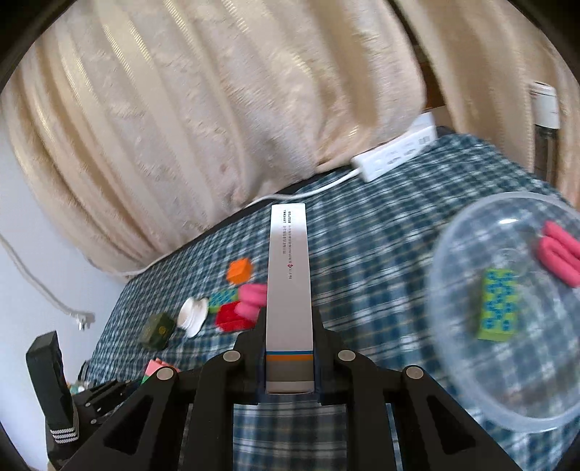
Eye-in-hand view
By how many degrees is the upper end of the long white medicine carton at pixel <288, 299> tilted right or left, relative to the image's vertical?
0 deg.

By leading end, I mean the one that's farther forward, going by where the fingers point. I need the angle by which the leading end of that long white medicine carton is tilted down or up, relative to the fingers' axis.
40 deg up.

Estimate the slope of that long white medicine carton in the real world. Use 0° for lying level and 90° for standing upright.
12 deg.

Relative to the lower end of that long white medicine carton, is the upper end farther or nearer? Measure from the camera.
Farther.

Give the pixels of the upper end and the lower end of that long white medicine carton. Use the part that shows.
<288, 203> and <288, 394>

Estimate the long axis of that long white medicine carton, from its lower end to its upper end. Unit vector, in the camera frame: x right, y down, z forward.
(0.00, -0.76, 0.65)

